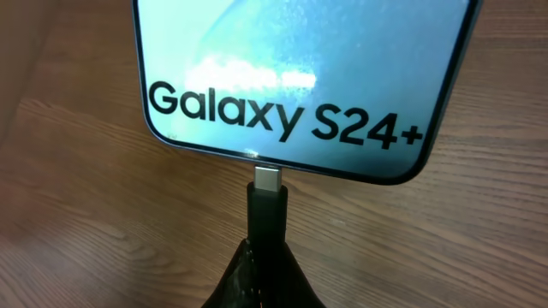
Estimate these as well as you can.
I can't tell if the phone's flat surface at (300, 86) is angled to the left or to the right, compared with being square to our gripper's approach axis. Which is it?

Left.

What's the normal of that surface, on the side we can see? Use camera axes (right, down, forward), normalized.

x=-0.21, y=0.36, z=-0.91

